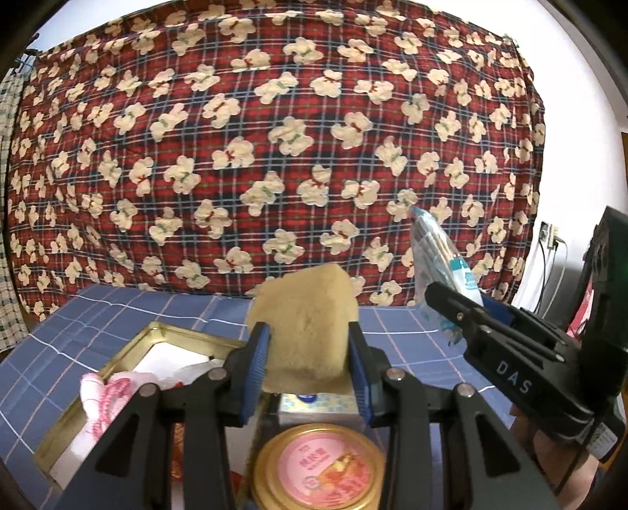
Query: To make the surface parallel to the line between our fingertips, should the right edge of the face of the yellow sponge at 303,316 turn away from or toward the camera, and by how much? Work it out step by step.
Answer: Normal (right, down, forward): (-0.46, -0.63, -0.62)
Line between the fingertips: (1.00, 0.01, 0.04)
Result: Turn it 29 deg away from the camera
